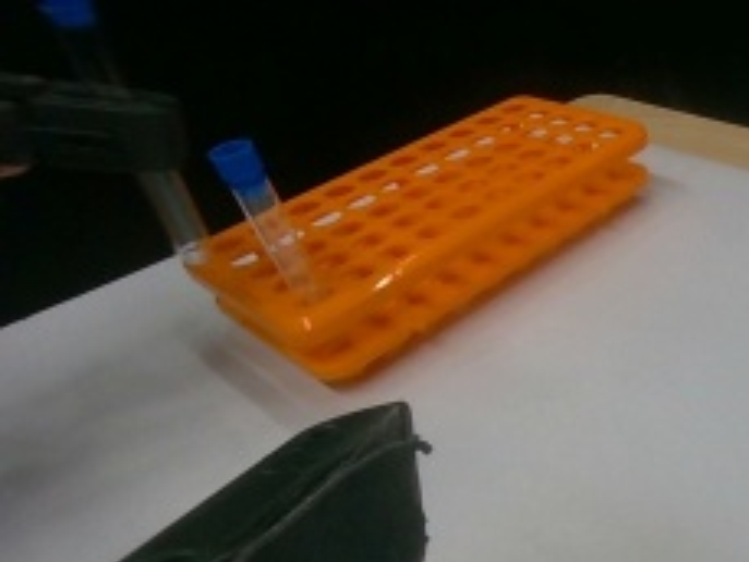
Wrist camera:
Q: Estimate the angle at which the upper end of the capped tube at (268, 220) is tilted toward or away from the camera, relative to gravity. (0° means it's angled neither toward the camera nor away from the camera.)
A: 7° toward the camera.
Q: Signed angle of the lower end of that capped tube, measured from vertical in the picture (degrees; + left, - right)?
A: -29
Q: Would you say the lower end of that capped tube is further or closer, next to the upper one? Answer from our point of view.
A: Further.
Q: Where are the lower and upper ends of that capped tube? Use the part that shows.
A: (308, 292) and (225, 142)
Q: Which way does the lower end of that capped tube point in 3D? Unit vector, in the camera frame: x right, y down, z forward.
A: x=0.30, y=0.76, z=0.58
